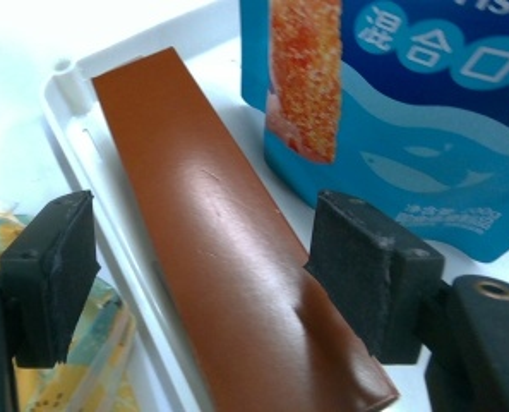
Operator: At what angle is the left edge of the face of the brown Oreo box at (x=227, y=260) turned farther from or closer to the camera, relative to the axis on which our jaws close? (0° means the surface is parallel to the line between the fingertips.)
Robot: 9° farther.
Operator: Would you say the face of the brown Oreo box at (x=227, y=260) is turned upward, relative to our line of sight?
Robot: Yes.
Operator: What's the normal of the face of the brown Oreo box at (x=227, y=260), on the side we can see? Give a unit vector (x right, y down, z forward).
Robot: [0.01, -0.53, -0.85]
